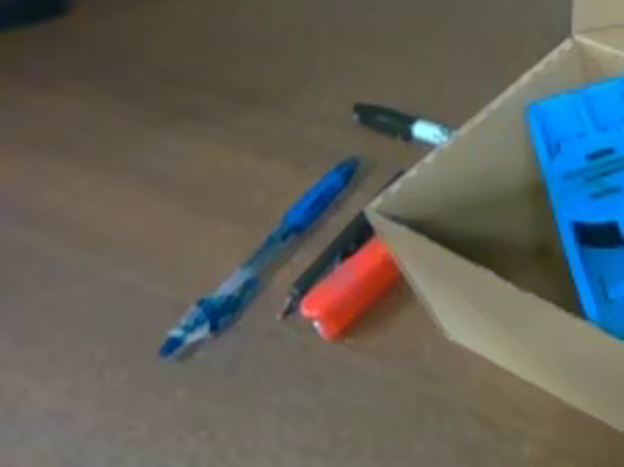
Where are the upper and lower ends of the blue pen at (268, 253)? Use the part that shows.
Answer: (354, 156) and (171, 359)
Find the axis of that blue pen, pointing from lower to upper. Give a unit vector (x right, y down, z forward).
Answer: [0.57, -0.75, 0.33]
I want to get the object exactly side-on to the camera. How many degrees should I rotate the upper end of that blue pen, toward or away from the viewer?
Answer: turn it toward the viewer by 17 deg
